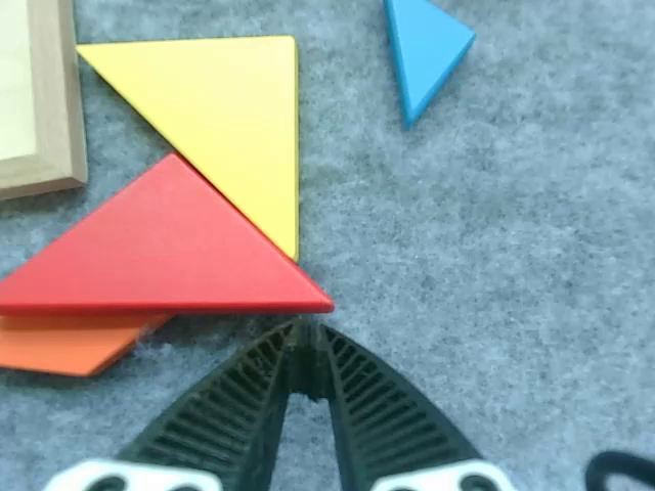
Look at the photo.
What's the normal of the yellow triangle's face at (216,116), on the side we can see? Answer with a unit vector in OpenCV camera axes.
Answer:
x=-0.08, y=-0.14, z=-0.99
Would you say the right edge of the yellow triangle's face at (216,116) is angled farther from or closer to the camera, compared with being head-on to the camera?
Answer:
closer to the camera
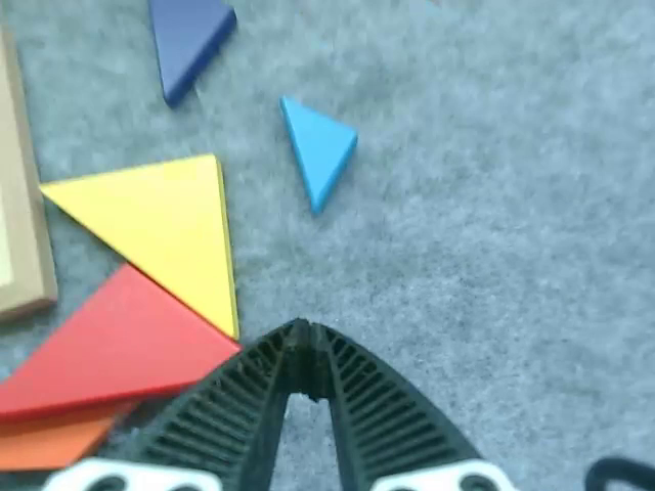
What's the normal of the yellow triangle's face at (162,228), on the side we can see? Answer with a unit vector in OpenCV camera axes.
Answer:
x=-0.08, y=-0.25, z=-0.96
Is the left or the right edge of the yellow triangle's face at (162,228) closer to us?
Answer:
the right edge
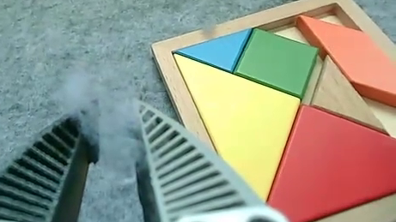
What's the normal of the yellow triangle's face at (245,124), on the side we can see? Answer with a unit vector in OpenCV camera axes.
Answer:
x=0.03, y=-0.48, z=-0.88
